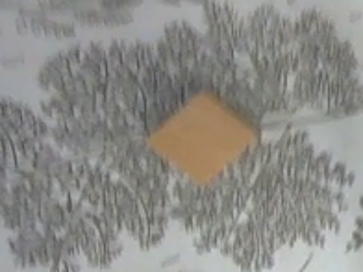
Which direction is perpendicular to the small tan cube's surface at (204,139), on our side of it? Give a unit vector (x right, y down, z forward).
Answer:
x=-0.16, y=0.11, z=-0.98
